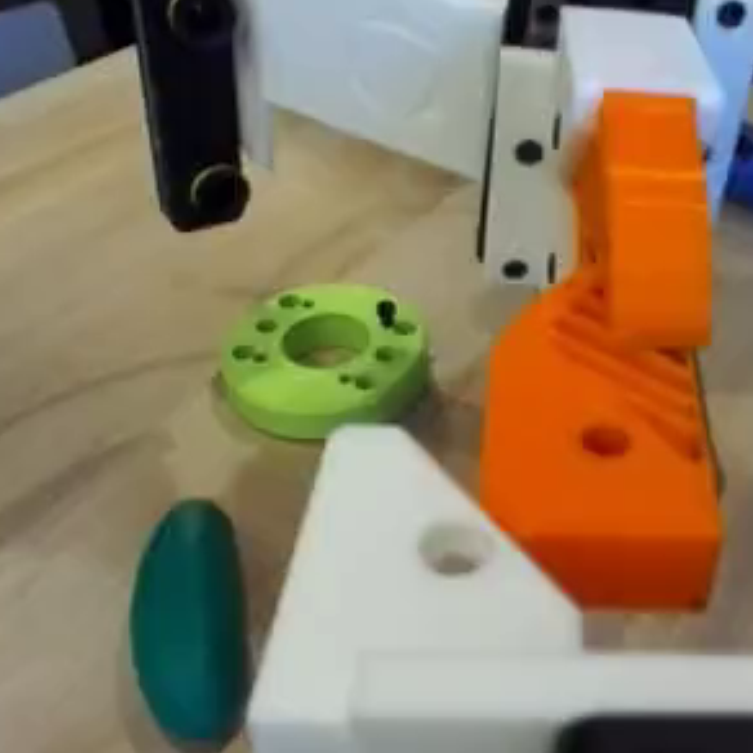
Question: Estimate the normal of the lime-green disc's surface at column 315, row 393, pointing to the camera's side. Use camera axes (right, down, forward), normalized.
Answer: x=-0.08, y=-0.74, z=-0.67

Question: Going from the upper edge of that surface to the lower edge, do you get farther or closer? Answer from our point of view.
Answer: closer

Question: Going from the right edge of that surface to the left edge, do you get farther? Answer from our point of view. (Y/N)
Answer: Y

